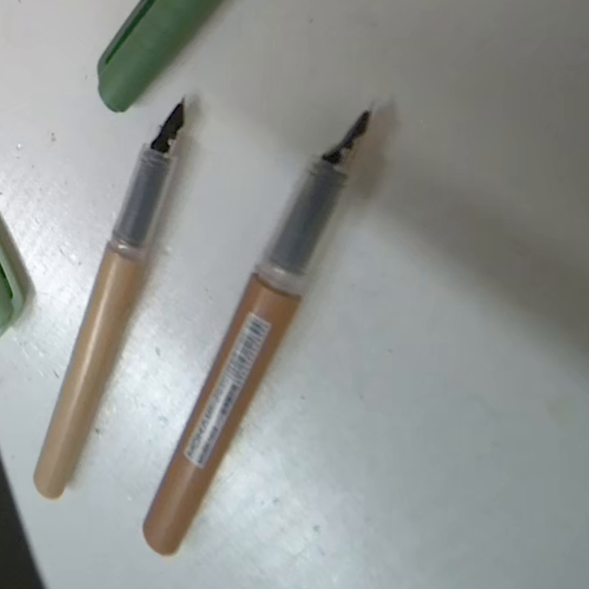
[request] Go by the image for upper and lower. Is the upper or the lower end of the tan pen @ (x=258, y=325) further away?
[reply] lower
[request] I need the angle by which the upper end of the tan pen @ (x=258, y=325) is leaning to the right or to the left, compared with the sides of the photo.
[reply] 25 degrees right
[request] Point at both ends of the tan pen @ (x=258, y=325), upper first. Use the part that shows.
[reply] (x=359, y=109) and (x=153, y=548)
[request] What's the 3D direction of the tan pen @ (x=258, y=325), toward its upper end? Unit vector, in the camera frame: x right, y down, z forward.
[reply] x=0.44, y=-0.87, z=-0.23
